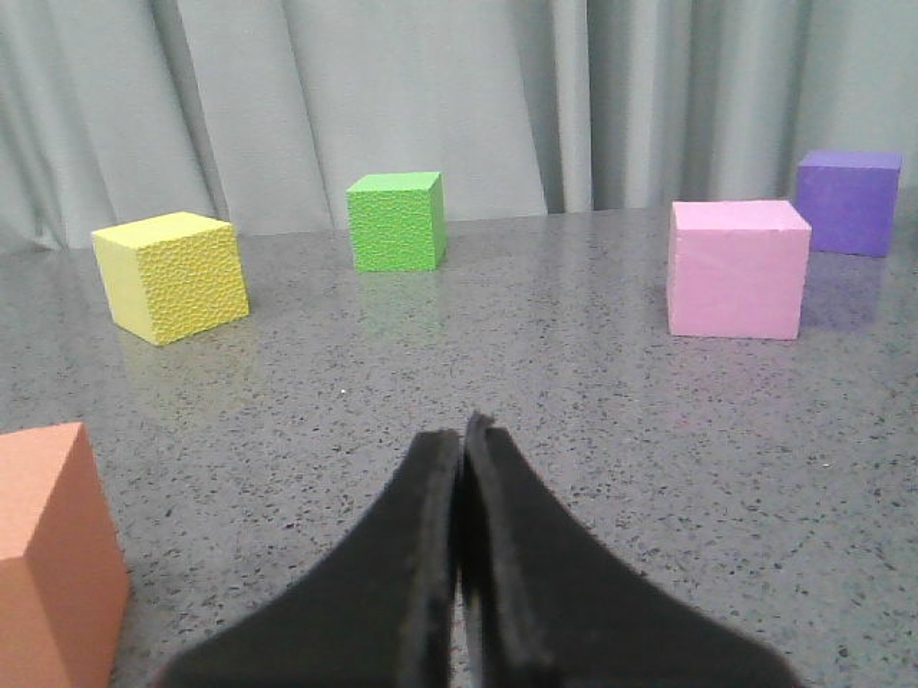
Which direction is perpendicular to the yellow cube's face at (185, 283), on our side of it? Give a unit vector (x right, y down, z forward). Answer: [0.72, 0.25, -0.65]
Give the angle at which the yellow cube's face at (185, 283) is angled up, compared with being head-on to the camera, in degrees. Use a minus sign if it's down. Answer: -12
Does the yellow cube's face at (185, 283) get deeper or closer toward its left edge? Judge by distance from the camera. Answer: Closer.
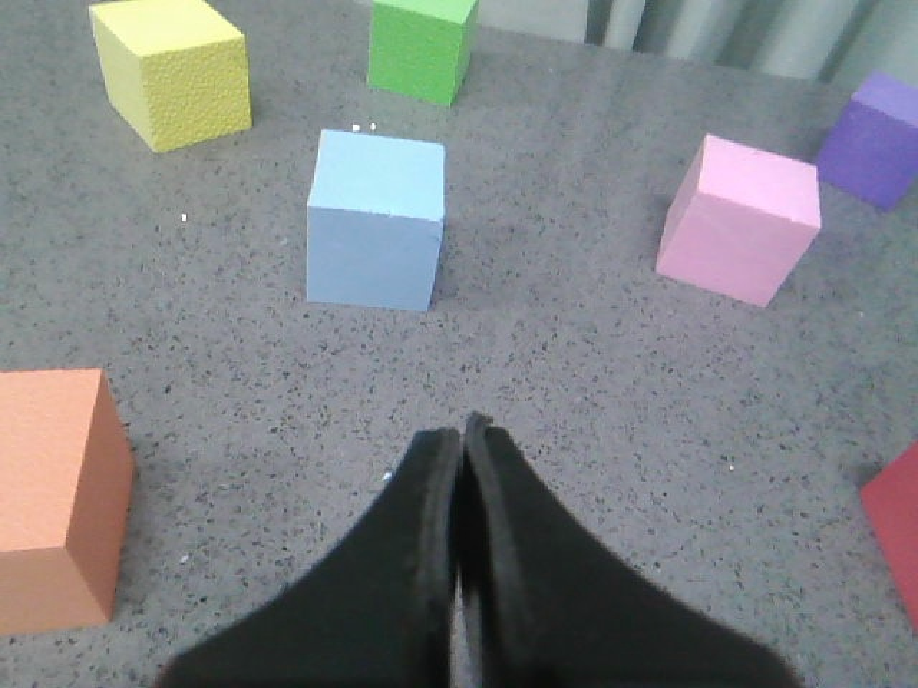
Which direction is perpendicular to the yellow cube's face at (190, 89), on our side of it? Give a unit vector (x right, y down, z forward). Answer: [0.64, 0.64, -0.42]
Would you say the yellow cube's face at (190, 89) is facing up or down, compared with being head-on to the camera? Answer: Down.
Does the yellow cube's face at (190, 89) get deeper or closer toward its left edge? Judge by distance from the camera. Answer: Closer.
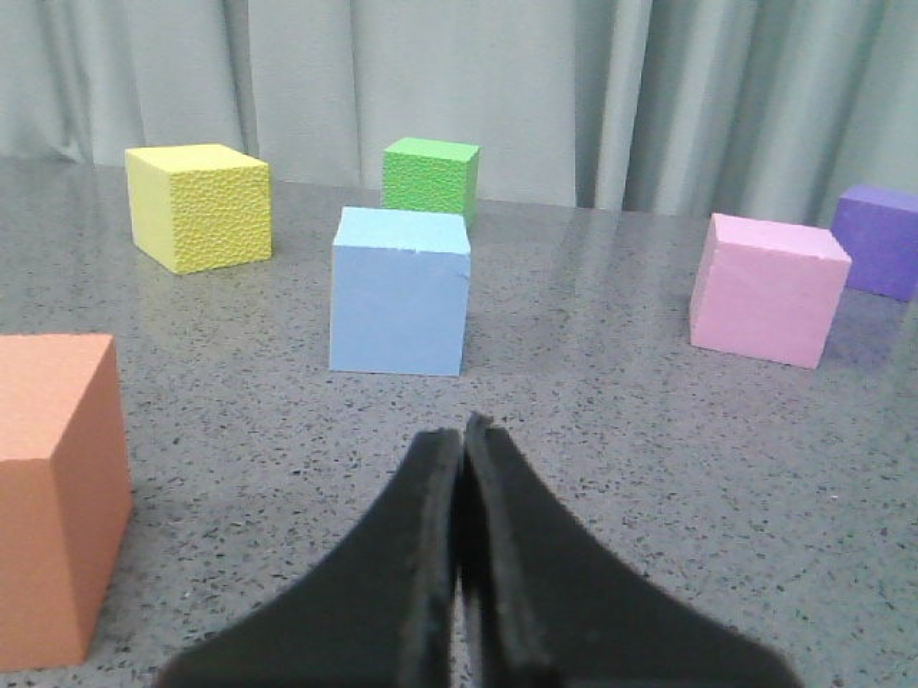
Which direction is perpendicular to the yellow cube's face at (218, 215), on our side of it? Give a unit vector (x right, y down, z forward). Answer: [0.68, 0.38, -0.63]
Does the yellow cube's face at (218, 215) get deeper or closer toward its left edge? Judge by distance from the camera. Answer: Closer.
